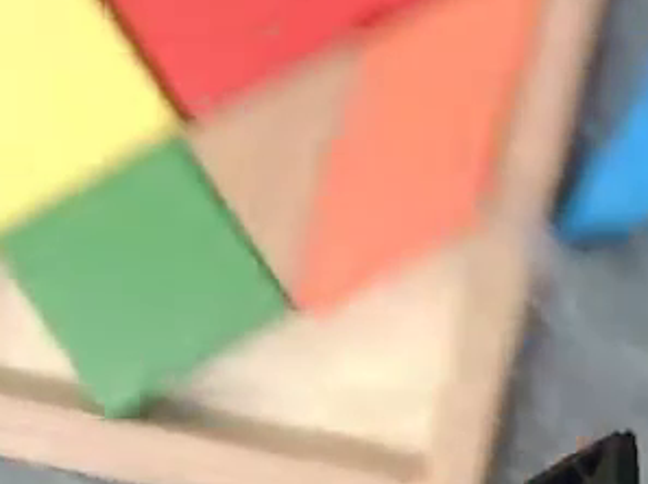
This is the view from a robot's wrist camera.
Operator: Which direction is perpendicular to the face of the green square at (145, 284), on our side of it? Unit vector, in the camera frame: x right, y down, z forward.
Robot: (-0.31, -0.01, -0.95)
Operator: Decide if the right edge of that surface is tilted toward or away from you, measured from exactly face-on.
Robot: toward me
